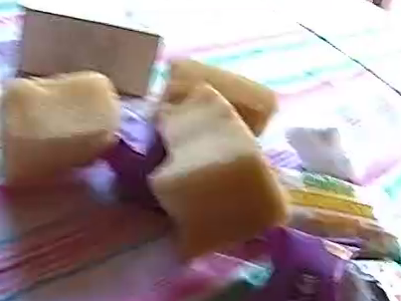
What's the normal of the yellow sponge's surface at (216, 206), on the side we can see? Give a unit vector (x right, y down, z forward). x=0.02, y=0.33, z=-0.94
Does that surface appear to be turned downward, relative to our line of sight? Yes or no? Yes.
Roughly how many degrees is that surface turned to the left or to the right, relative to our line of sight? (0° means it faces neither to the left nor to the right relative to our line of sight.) Right by 2°.
